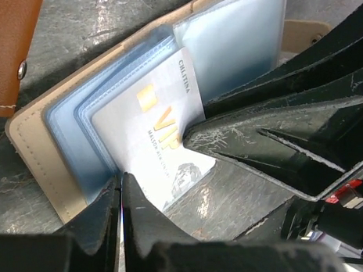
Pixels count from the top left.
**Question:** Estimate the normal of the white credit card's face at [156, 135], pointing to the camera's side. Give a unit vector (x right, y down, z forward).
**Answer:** [0.68, 0.36, -0.64]

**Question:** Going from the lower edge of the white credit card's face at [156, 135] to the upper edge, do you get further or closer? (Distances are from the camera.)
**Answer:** closer

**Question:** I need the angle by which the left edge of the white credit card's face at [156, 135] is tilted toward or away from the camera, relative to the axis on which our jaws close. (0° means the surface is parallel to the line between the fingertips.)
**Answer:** toward by 33 deg

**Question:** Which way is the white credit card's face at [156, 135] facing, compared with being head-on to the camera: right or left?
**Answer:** right

